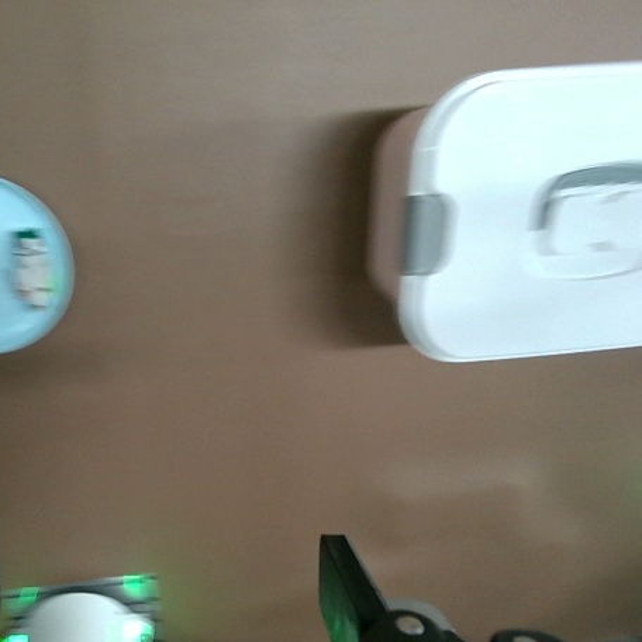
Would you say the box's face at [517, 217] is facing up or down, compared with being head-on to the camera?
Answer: Down.
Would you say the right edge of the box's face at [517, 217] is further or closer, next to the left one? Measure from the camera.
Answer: Further.
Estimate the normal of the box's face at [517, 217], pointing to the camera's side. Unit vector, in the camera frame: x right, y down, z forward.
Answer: (0.31, 0.30, -0.90)
